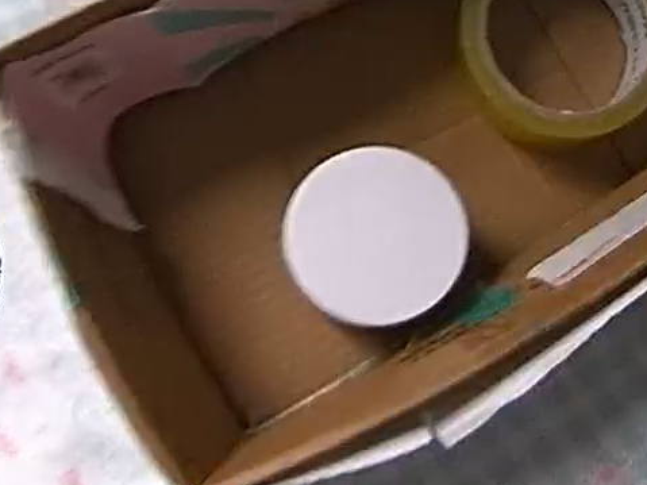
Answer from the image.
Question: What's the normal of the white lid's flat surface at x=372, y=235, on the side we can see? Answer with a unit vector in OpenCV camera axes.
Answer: (0.04, -0.10, -0.99)

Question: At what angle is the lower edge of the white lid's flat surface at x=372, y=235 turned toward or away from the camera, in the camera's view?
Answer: 6 degrees toward the camera

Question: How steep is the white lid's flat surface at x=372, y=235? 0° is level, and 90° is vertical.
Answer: 3 degrees

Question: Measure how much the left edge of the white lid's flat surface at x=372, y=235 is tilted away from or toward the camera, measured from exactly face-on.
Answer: 6 degrees toward the camera

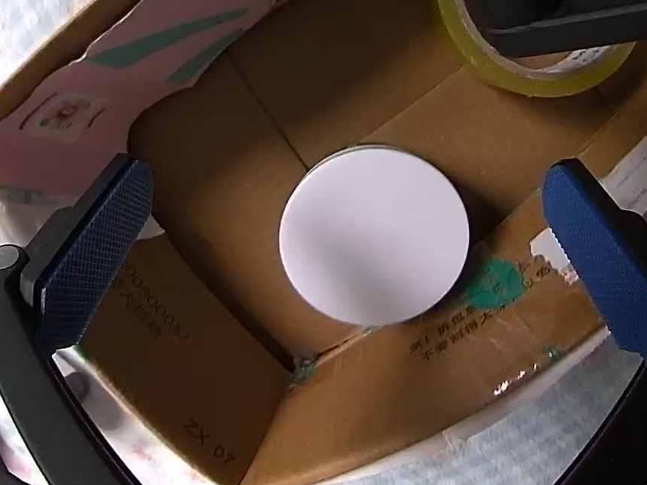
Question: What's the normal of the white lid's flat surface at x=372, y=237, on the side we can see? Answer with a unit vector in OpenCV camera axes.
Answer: (-0.08, 0.27, -0.96)

